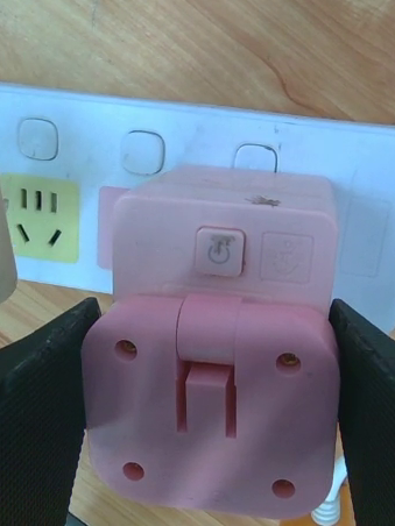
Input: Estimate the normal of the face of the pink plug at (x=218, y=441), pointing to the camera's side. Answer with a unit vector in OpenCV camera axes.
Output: (-0.20, 0.29, -0.93)
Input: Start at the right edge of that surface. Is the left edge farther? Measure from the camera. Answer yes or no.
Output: Yes.
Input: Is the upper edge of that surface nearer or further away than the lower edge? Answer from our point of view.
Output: Nearer.
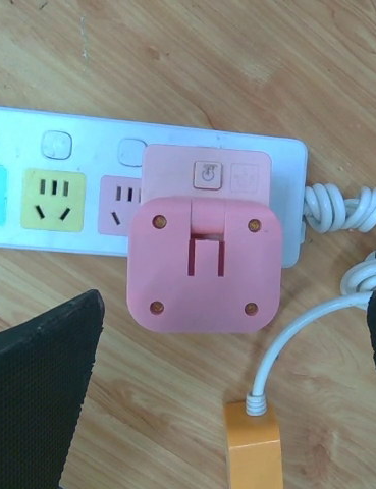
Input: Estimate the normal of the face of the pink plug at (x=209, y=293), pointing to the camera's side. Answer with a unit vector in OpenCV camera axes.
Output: (0.00, 0.05, -1.00)
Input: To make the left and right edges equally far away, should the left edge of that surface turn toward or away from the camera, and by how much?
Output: Turn it away from the camera by 3°.
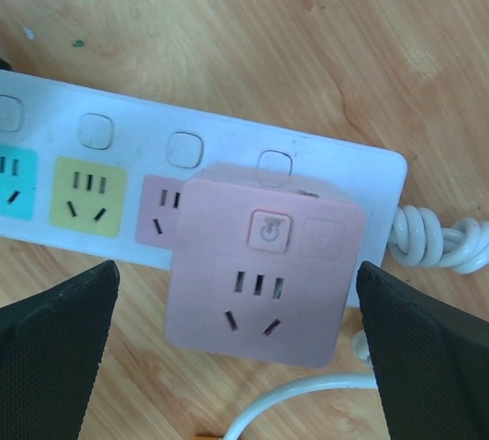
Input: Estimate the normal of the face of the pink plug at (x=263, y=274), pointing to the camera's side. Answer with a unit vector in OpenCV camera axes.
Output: (-0.02, 0.16, -0.99)
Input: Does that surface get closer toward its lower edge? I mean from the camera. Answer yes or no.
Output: No.
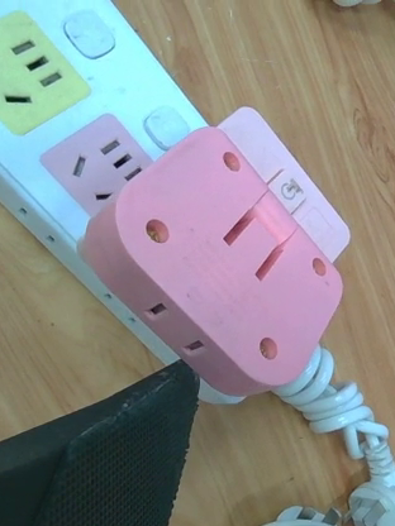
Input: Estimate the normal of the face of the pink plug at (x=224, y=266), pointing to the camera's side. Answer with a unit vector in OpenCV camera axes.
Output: (0.52, -0.27, -0.81)
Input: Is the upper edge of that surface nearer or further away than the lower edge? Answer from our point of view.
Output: Further away.
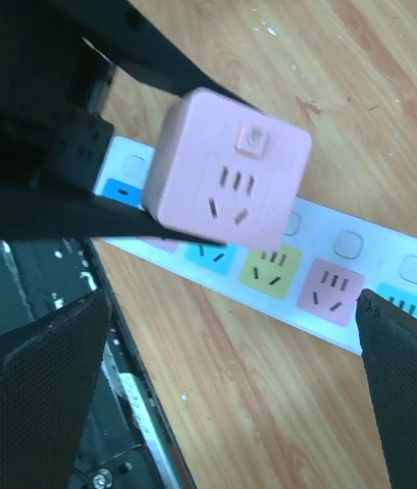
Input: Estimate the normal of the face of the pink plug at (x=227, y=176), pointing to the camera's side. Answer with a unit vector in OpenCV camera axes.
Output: (0.22, 0.20, -0.95)
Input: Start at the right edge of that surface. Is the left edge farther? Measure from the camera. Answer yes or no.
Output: No.
